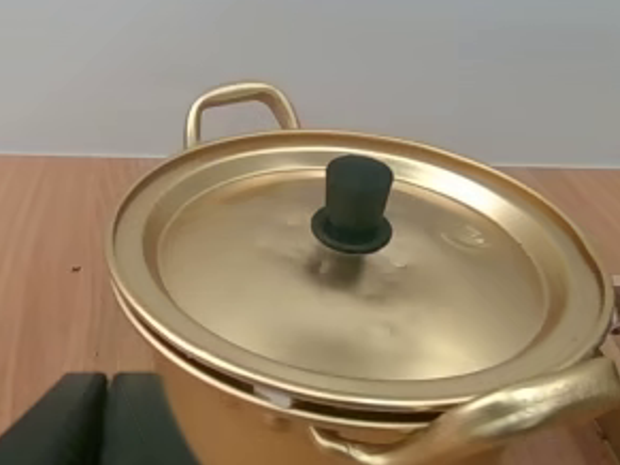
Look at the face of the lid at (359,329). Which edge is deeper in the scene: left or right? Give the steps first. Normal (right, down, forward): (0.09, -0.86, -0.51)
Result: the right edge
